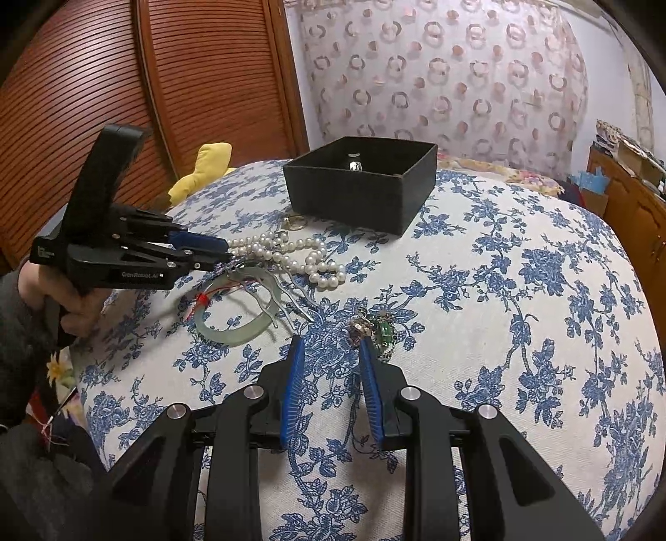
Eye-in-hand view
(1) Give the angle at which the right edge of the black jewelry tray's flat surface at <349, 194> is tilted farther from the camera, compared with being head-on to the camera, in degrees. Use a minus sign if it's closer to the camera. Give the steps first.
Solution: Normal (right, down, forward): (-0.53, 0.63, -0.57)
Result: -32
